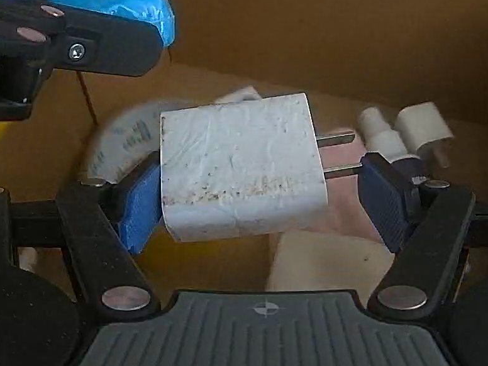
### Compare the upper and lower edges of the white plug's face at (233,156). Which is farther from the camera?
upper

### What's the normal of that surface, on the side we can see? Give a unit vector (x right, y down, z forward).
(-0.04, -0.47, -0.88)

